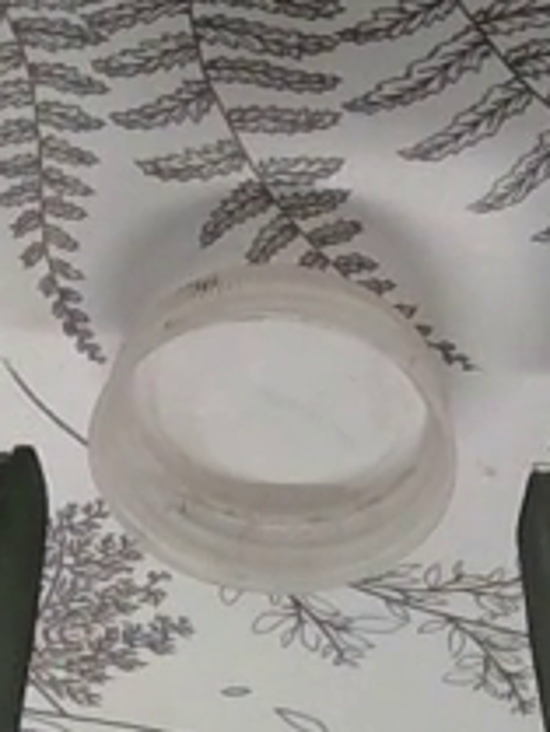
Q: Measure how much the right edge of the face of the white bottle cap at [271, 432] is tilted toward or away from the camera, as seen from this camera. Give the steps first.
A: Normal (right, down, forward): (-0.07, 0.60, -0.79)
Result: Toward by 6°
